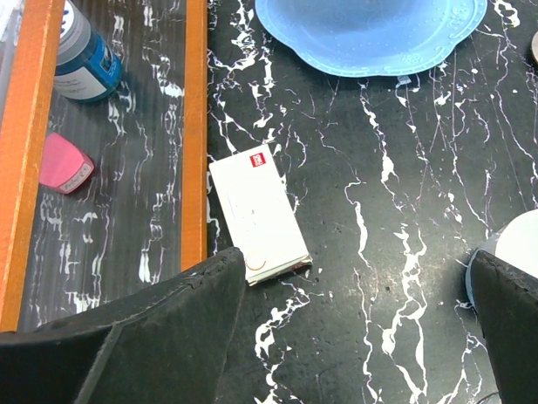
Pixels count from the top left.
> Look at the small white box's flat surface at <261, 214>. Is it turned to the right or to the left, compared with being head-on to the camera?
left
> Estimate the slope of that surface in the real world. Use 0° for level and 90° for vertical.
1 deg
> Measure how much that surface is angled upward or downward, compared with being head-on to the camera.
up by 19 deg
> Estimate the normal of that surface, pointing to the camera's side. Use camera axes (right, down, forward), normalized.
[-0.21, -0.34, -0.92]
